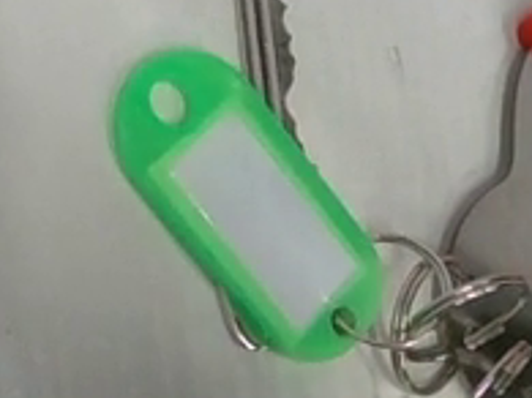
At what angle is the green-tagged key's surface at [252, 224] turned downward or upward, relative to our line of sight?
7° up.

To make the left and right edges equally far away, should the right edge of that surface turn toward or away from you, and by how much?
Turn it 35° toward me.

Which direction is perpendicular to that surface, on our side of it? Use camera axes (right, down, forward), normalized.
x=0.58, y=-0.12, z=-0.80

